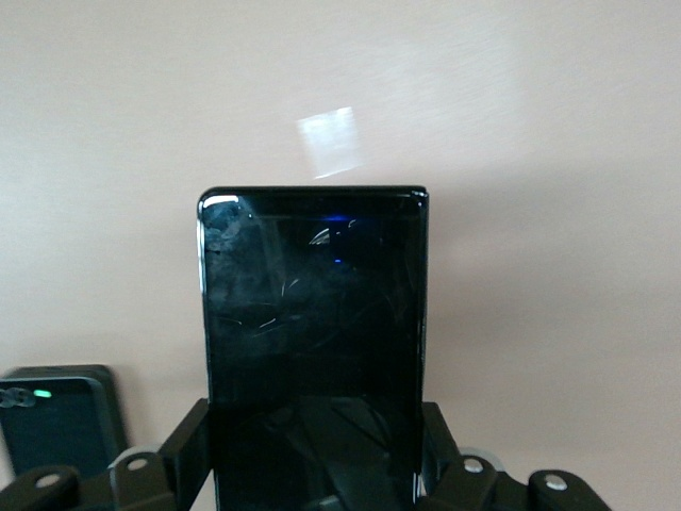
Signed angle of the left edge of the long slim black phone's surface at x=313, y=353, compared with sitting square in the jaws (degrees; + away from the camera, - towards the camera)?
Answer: 2
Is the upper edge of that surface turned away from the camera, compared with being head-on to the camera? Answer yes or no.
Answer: no
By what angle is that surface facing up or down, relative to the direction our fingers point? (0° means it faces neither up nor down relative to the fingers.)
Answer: 4° down
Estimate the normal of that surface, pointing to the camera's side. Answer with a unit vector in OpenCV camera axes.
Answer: (-0.05, 0.15, -0.99)
